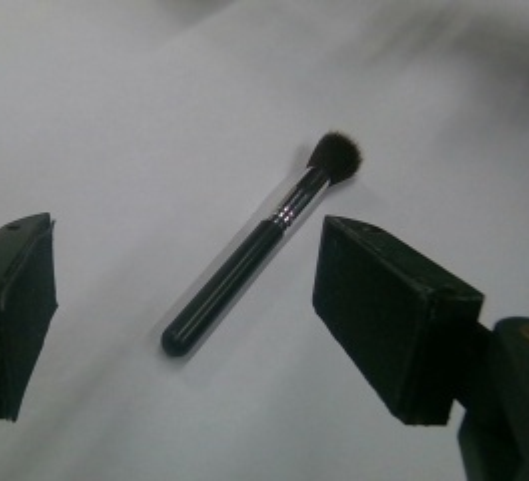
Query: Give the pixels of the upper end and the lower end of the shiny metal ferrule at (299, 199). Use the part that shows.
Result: (323, 171) and (276, 226)
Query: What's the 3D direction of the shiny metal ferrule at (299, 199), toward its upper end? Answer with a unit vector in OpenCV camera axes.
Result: x=0.50, y=-0.60, z=0.62
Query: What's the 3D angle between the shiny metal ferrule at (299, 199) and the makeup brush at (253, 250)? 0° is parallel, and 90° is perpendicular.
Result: 2°
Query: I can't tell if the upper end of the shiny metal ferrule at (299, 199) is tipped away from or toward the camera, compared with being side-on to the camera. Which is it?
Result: away from the camera
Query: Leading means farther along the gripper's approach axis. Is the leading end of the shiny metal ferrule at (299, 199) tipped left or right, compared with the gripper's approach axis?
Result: right
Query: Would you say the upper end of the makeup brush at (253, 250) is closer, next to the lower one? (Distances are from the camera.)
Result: no
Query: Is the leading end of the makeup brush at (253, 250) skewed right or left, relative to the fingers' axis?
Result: right
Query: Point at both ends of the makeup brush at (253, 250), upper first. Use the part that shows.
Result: (350, 140) and (165, 351)
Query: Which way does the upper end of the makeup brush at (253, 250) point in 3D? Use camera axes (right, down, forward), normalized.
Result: x=0.49, y=-0.58, z=0.65
